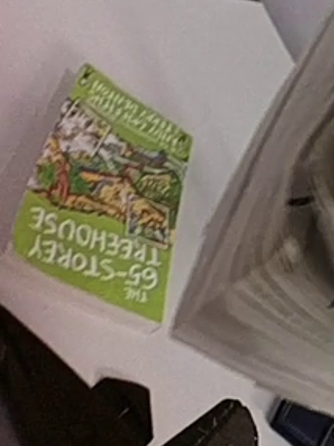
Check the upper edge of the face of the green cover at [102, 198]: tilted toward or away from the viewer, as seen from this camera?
Away from the viewer.
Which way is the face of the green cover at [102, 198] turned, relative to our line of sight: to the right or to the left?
To the right.
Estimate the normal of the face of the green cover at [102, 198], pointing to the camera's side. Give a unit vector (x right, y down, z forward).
x=0.51, y=-0.44, z=-0.74
